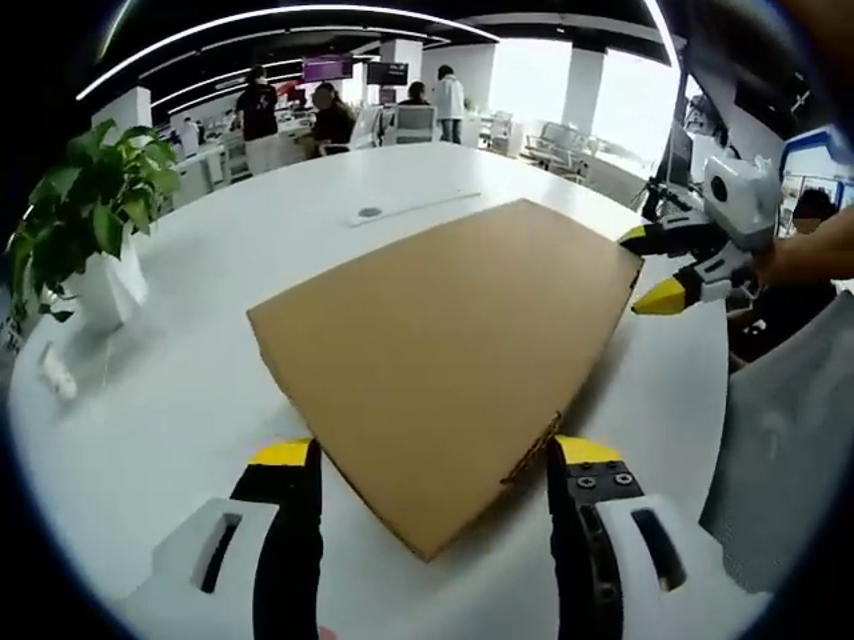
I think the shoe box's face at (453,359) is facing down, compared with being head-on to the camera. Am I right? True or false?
false

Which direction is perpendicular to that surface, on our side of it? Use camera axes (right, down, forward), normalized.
[0.07, -0.69, -0.72]

